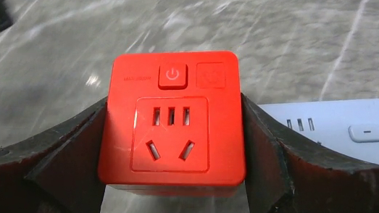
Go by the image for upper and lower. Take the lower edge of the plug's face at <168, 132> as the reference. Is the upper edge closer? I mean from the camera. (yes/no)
no
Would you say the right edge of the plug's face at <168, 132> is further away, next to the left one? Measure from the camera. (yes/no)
no
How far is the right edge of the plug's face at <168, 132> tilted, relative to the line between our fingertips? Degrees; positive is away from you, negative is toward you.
-4
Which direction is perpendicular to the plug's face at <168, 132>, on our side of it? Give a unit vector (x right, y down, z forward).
x=-0.08, y=-0.44, z=-0.89
